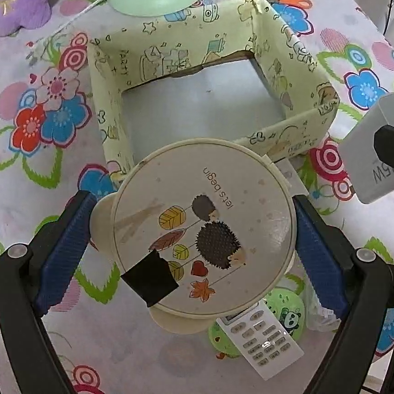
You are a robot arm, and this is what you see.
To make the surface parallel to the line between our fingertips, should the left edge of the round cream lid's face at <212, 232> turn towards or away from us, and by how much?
turn it 4 degrees towards us

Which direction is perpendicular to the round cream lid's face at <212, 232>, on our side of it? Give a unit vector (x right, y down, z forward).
[-0.03, -0.02, -1.00]

